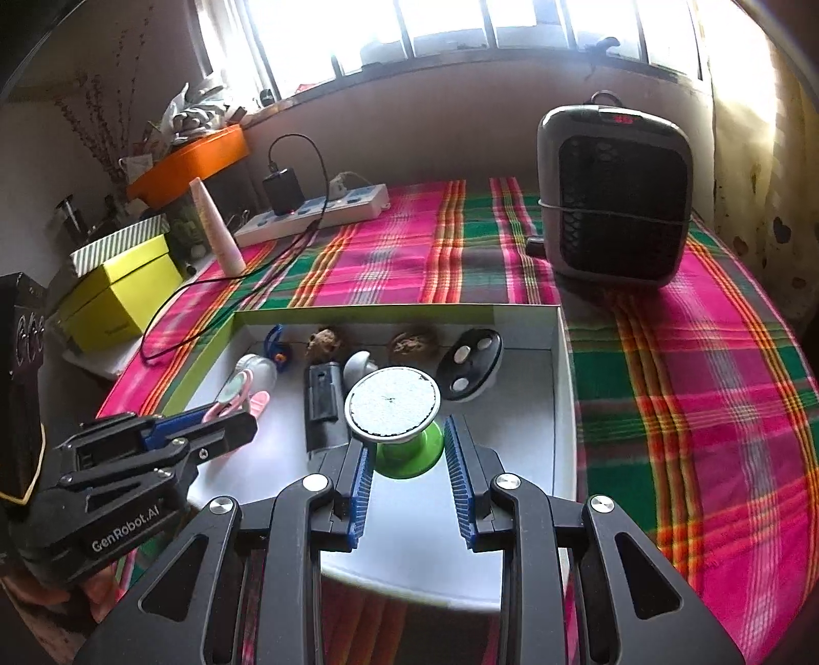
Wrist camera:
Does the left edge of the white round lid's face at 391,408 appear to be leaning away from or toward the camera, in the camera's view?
Away.
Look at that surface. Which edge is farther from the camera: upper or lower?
Upper.
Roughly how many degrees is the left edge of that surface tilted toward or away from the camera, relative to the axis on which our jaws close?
Away by 7 deg.
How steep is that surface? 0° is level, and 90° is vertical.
7 deg.
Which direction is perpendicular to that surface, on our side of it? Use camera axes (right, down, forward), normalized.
x=-0.12, y=-0.77, z=-0.62
